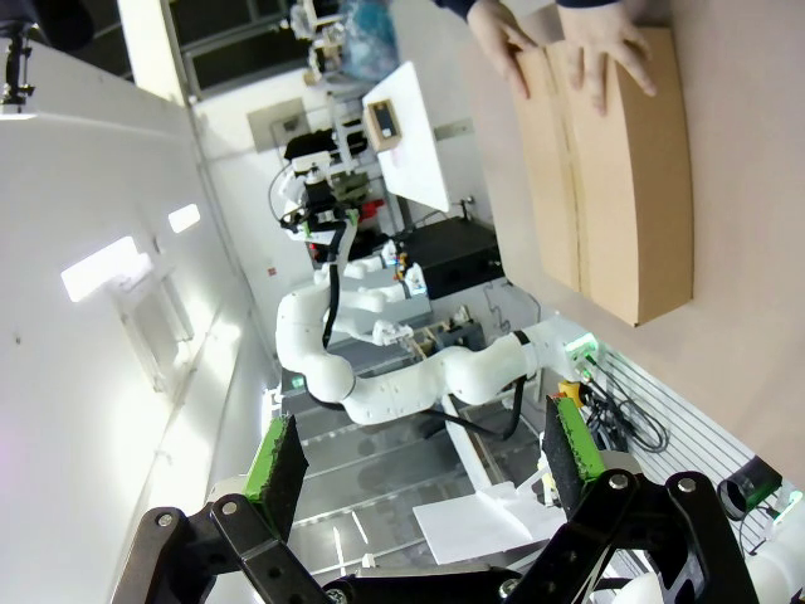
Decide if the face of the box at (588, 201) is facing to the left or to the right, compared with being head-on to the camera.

left

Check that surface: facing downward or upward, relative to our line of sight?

down

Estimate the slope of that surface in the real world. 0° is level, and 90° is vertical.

1°

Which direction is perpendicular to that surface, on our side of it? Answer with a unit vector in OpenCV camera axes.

x=-0.94, y=0.31, z=-0.13

